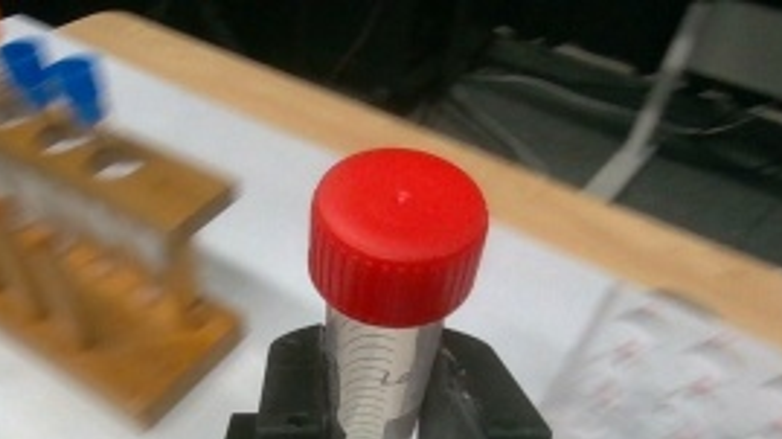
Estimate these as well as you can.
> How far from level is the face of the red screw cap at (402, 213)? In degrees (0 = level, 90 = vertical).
8°.
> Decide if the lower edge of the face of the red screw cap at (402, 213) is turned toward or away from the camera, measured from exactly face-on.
Toward.
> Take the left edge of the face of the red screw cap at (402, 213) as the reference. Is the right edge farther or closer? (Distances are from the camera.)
Farther.
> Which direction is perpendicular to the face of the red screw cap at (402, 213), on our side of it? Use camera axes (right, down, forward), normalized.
x=0.13, y=-0.70, z=-0.70
